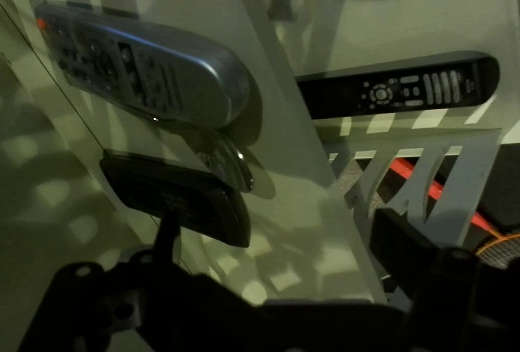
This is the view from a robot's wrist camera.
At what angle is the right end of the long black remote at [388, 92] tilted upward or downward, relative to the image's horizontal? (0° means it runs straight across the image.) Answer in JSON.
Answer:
{"direction": "up", "degrees": 7}
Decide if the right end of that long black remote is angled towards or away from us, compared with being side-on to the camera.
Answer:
towards
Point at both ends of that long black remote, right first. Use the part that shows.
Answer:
[499, 78] and [299, 103]
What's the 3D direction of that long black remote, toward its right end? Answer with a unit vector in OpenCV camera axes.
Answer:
[0.73, 0.06, -0.68]
